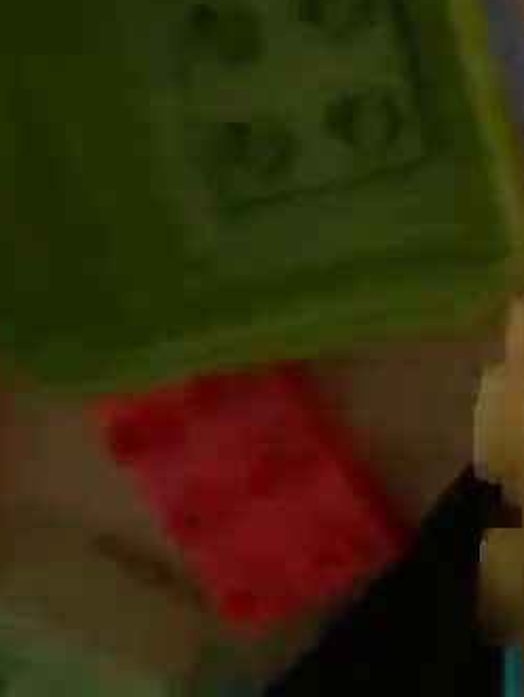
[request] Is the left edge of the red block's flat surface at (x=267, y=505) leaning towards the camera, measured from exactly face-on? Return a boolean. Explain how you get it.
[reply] Normal (right, down, forward): x=-0.42, y=0.26, z=-0.87
Result: False
